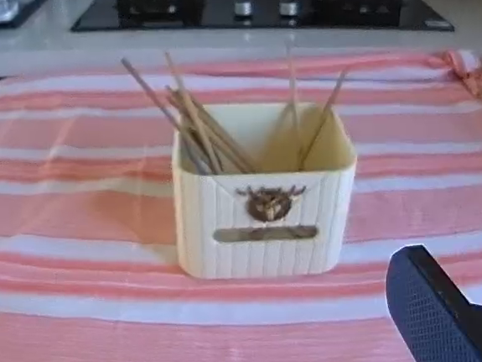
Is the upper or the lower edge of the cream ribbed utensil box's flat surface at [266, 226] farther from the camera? the lower edge
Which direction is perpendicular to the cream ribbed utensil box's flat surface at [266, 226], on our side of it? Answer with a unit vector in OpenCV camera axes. (0.06, 0.59, -0.81)
